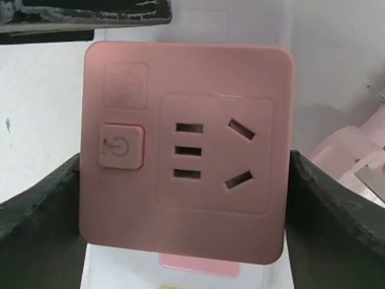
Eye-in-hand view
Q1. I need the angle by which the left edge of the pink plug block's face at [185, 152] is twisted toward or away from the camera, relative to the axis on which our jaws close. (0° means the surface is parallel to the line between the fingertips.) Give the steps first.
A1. Normal (right, down, forward): (-0.15, 0.11, -0.98)
Line between the fingertips: (1.00, 0.00, 0.00)
Result: Away from the camera by 9°

